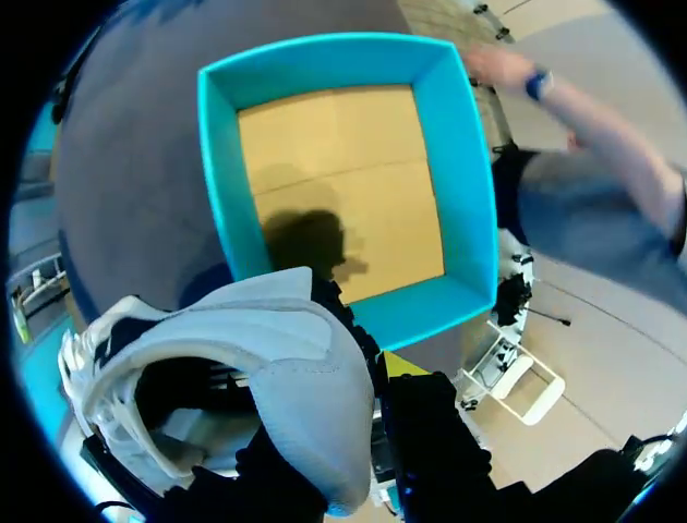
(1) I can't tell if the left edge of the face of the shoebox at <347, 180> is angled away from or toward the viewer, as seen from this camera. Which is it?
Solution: toward
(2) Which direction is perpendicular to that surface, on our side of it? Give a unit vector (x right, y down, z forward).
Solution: x=0.14, y=0.26, z=-0.96
